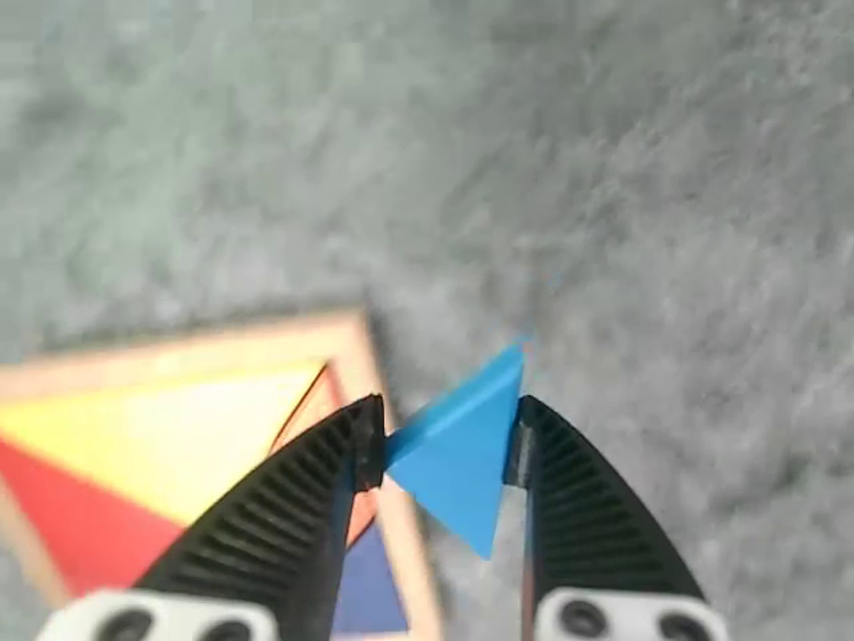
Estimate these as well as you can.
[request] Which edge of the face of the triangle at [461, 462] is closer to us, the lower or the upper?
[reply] upper
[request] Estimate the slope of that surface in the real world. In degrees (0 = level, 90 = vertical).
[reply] 7 deg
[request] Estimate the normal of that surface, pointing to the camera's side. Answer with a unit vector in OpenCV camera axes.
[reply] x=0.02, y=0.52, z=-0.85
